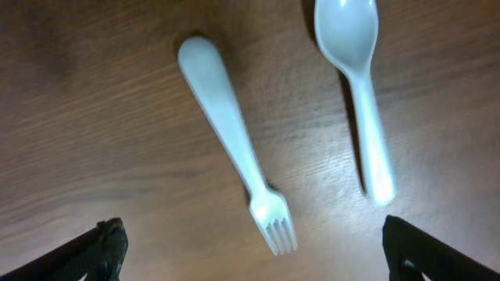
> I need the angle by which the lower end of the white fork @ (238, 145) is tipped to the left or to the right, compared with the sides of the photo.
25 degrees to the right.
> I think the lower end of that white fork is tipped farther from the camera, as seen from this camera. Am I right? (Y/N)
Y
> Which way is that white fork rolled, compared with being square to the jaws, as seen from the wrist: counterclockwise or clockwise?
Counterclockwise.
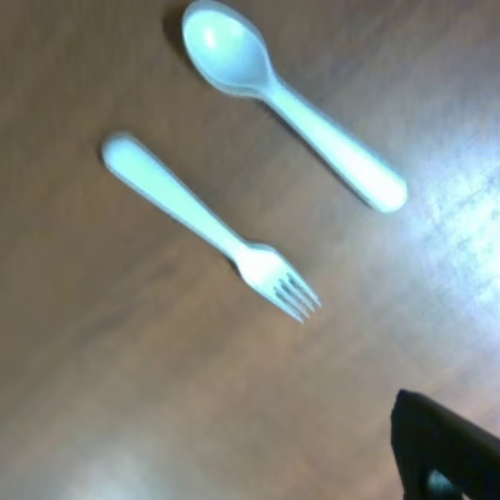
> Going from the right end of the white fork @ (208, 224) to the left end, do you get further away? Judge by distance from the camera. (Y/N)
N
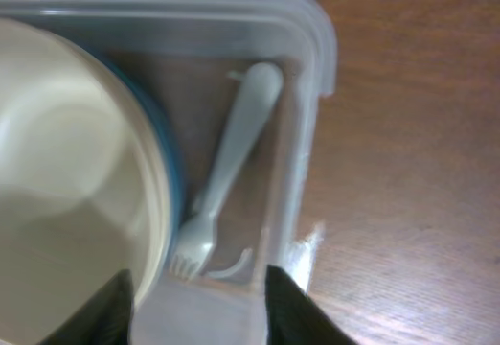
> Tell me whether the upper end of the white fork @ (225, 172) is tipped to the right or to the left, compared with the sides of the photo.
To the right.
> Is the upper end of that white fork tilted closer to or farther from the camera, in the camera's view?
Closer to the camera.
